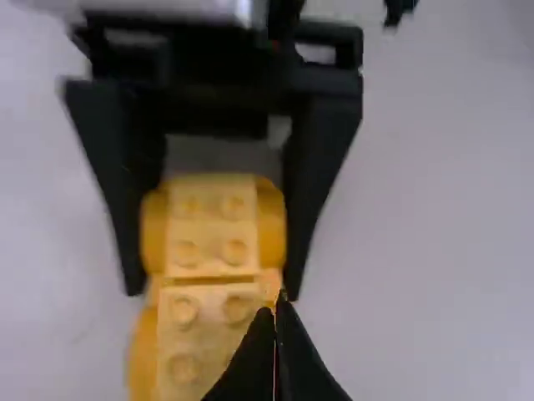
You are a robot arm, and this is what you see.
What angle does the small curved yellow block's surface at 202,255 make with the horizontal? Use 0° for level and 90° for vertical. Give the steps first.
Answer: Normal (right, down, forward): [0.05, -0.35, -0.94]
Up: [0.05, -0.43, -0.90]
Result: 5 degrees
